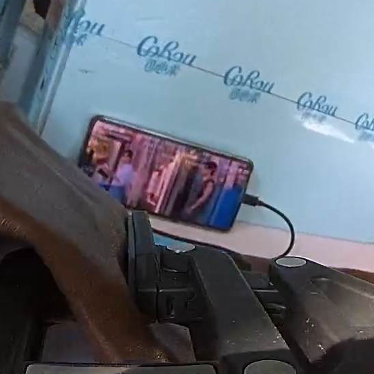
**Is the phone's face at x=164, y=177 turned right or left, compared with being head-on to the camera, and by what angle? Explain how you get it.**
Normal (right, down, forward): x=0.33, y=0.25, z=-0.91
Result: Right by 17 degrees

